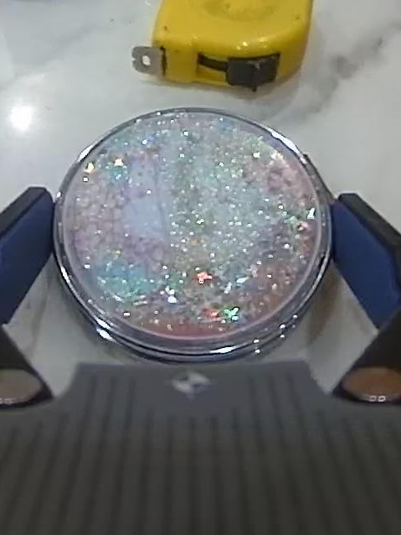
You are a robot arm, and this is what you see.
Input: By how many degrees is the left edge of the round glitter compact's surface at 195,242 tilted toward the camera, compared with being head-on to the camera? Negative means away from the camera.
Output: 1
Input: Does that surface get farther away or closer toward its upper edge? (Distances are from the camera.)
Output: farther away
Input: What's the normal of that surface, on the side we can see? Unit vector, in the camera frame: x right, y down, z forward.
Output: [0.02, -0.38, -0.92]
